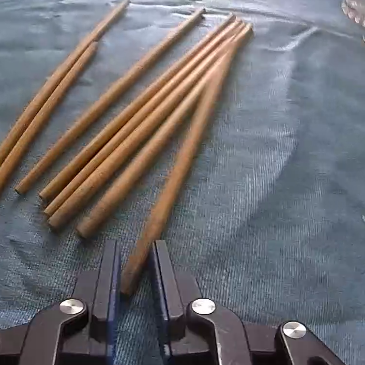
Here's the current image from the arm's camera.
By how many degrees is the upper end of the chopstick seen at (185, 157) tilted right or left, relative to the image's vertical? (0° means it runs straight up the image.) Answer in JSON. {"direction": "right", "degrees": 24}
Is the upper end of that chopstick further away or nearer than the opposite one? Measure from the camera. further away
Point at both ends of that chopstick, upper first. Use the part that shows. (242, 20) and (121, 292)
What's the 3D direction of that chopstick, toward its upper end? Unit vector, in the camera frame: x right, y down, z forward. [0.34, -0.78, 0.53]
